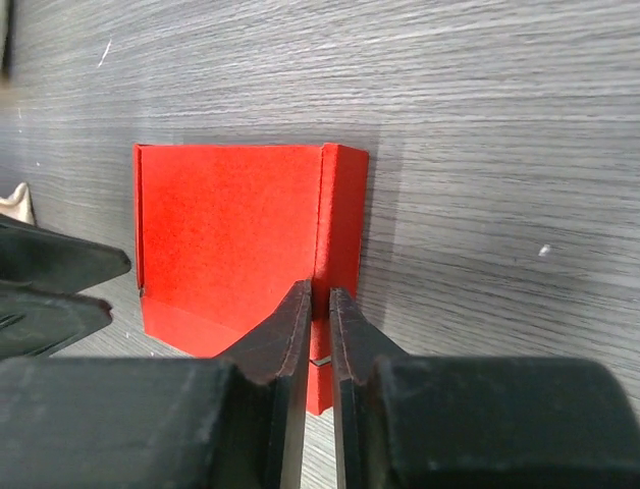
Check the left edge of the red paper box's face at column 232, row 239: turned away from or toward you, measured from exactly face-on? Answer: away
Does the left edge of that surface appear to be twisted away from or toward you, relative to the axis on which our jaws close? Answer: away
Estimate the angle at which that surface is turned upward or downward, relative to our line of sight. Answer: down by 8°
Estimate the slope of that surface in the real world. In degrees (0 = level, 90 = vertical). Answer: 2°
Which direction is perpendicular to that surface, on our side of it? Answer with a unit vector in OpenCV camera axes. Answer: x=-0.59, y=0.10, z=-0.80
